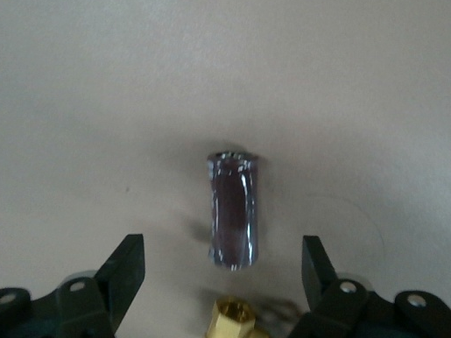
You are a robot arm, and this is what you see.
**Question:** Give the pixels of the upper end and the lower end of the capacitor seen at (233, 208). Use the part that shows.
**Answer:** (233, 150) and (232, 270)

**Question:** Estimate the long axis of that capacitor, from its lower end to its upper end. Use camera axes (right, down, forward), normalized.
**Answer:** [0.00, -0.98, -0.22]

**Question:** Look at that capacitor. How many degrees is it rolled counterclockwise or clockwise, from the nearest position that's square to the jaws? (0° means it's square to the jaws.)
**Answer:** 1 degree clockwise

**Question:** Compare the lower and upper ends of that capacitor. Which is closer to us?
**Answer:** the upper end

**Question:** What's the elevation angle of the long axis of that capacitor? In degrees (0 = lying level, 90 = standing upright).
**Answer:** 2 degrees

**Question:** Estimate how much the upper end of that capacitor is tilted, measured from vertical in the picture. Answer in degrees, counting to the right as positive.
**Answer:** 0

